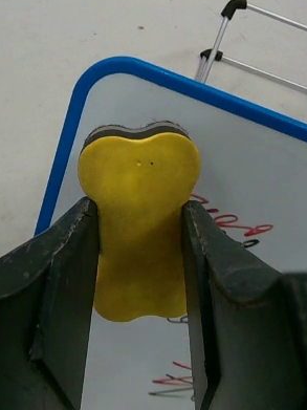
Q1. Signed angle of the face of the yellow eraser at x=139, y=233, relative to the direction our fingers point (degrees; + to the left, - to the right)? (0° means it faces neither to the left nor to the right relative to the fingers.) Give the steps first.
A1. Normal (right, down, forward): [0.08, 0.36, -0.93]
Fingers: [0.01, -0.83, 0.55]
Result: -7

